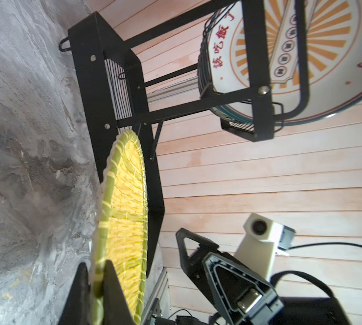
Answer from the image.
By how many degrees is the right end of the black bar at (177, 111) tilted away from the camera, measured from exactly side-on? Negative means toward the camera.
-4
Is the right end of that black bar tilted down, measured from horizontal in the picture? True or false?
false
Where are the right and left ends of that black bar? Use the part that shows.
(258, 91) and (117, 126)
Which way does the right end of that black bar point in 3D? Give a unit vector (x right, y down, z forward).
x=0.99, y=-0.12, z=-0.07
